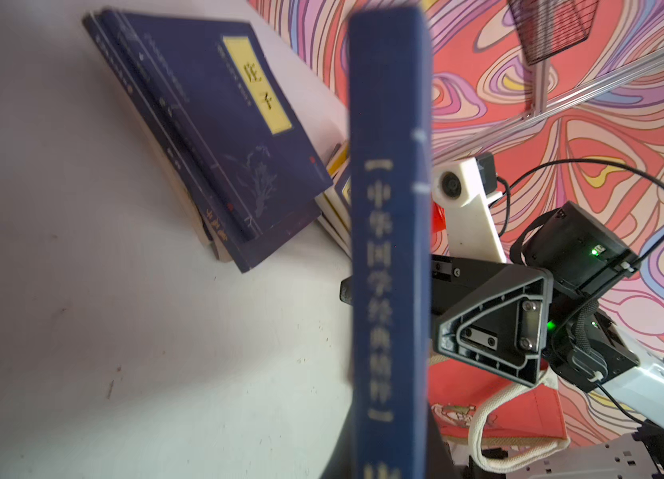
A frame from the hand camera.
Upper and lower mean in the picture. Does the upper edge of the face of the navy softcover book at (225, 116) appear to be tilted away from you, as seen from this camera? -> Yes
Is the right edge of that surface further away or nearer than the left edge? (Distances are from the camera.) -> Further away
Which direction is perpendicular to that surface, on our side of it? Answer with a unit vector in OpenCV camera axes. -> (0.70, -0.20, -0.68)
